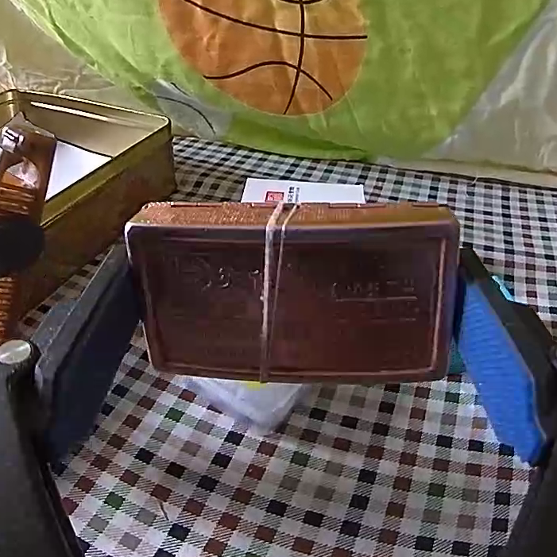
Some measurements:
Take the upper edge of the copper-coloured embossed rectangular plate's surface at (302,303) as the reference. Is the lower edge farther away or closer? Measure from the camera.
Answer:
Farther away
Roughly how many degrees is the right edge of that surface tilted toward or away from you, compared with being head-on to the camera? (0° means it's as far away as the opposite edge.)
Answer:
5 degrees toward me
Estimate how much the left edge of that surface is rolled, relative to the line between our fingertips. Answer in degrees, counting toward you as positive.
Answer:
-6
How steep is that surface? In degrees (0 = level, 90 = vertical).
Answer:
73 degrees
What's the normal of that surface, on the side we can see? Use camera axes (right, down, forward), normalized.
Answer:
[-0.13, 0.40, -0.91]
